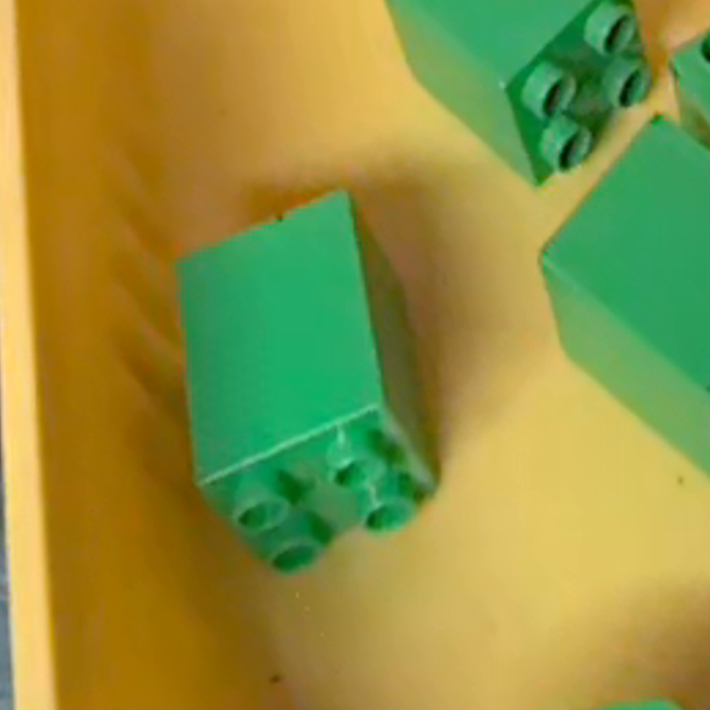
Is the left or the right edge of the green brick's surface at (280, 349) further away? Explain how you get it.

Normal (right, down, forward): (-0.33, -0.44, -0.83)
Result: left

